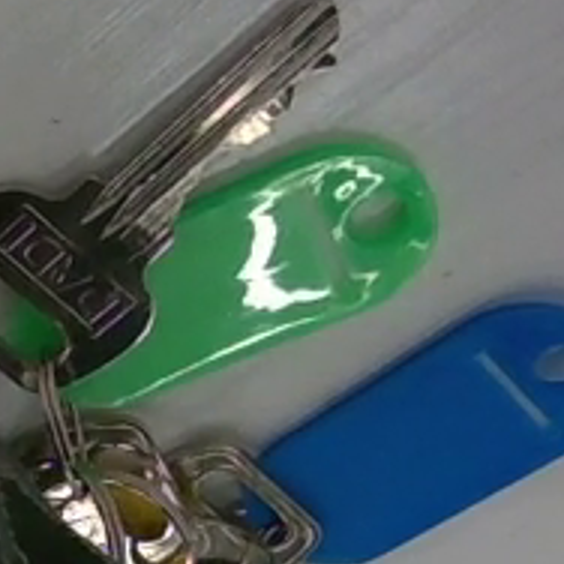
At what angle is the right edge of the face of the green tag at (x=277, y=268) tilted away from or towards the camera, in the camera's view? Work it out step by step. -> Normal (right, down, forward): (0.24, 0.59, -0.77)
Result: Away from the camera by 17°.
